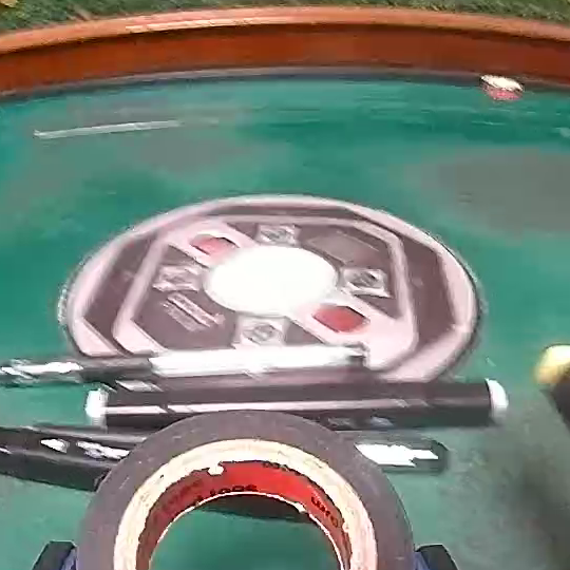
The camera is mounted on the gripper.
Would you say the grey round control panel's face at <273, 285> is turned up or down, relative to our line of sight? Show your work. Normal (right, down, forward): (-0.01, -0.85, -0.52)
Result: Up
